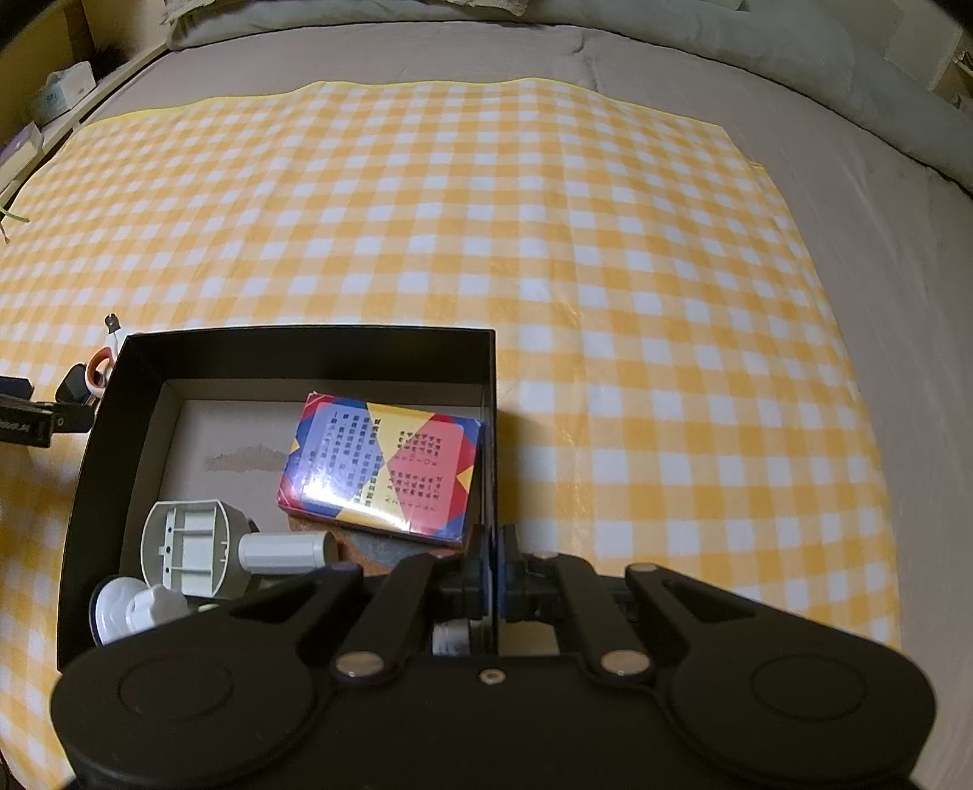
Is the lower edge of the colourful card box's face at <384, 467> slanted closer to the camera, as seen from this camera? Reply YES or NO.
YES
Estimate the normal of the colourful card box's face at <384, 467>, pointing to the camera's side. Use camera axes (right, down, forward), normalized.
[0.06, -0.47, -0.88]
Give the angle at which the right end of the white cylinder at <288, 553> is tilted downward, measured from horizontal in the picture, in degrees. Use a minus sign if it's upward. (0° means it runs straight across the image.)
-5
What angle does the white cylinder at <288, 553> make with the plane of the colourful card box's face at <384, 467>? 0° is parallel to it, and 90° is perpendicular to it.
6 degrees
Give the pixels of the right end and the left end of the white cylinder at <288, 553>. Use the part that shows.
<338, 548> and <238, 557>
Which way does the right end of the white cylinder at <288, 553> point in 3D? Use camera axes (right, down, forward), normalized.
[0.99, -0.16, 0.02]
